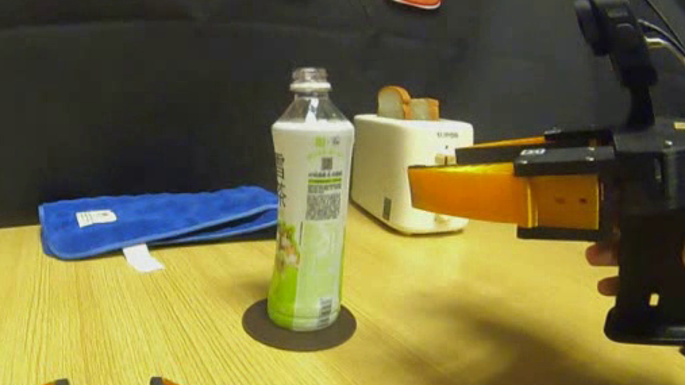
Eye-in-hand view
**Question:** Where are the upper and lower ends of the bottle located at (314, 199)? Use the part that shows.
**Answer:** (312, 68) and (299, 331)

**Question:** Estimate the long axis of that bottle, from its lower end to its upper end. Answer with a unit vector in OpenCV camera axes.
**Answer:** (0.06, -0.95, -0.30)

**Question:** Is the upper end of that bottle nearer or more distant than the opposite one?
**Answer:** nearer

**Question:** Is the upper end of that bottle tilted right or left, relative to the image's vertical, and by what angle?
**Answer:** right by 3°

